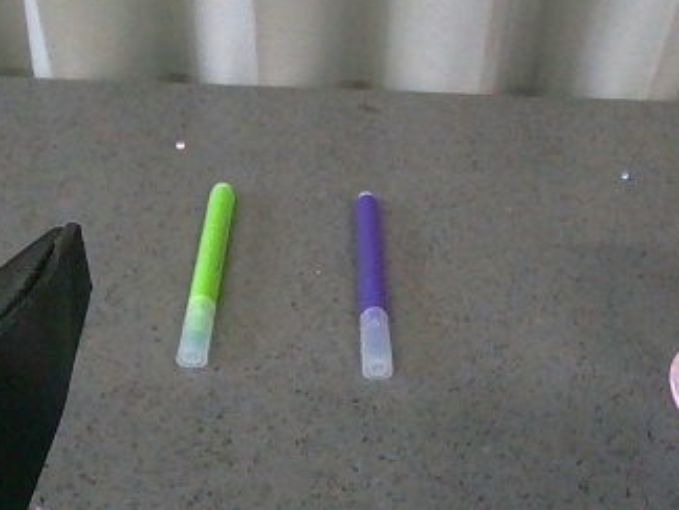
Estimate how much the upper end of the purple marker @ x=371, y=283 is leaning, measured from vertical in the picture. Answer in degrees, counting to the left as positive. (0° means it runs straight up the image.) 3
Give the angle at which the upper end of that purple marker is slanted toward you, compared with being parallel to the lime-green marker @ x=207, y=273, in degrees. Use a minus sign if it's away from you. -1
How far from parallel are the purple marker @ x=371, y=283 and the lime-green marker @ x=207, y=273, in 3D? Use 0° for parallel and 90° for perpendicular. 2°.
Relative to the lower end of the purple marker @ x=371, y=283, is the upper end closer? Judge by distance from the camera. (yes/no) No.
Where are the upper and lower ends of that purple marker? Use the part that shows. x=366, y=191 and x=376, y=379
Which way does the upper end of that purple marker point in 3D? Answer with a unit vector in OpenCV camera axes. [-0.01, -0.69, 0.72]
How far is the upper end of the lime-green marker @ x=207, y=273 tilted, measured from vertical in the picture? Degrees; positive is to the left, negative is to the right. -11
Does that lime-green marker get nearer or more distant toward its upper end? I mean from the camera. More distant.
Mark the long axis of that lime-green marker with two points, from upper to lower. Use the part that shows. x=225, y=183 and x=189, y=367
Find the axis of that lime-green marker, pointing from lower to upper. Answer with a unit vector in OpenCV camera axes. [0.01, -0.70, 0.71]
